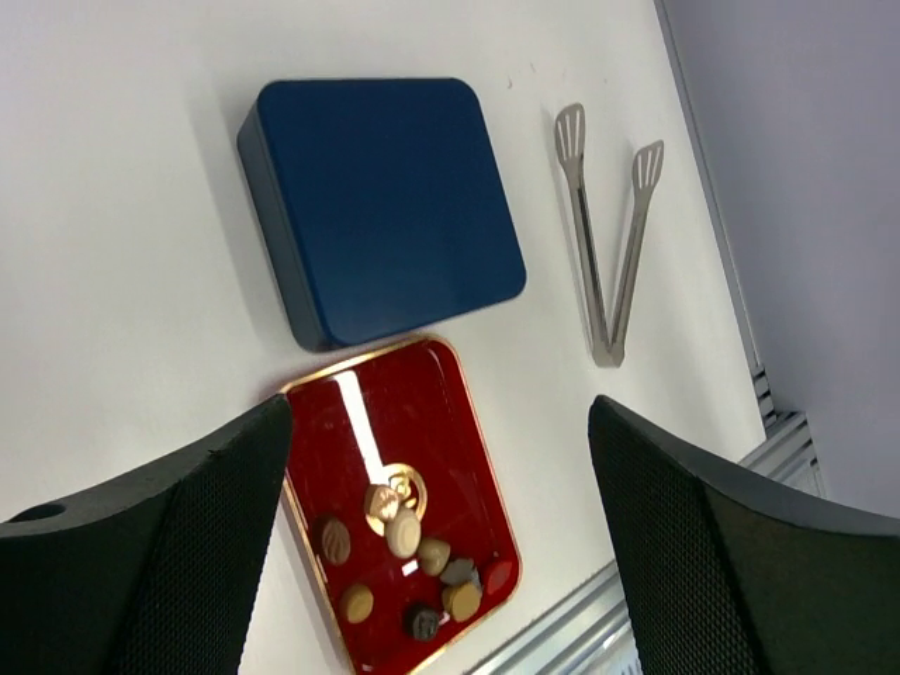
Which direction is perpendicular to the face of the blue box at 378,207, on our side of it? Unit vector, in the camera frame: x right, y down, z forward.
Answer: [0.53, -0.11, -0.84]
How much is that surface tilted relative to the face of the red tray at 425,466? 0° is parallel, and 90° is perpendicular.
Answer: 0°
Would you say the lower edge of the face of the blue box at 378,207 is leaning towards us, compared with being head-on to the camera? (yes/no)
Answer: Yes
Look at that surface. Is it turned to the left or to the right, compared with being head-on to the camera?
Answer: Right
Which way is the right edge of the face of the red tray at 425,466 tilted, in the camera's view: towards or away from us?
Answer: Away
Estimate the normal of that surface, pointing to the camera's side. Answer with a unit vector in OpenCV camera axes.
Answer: [0.53, -0.11, -0.84]
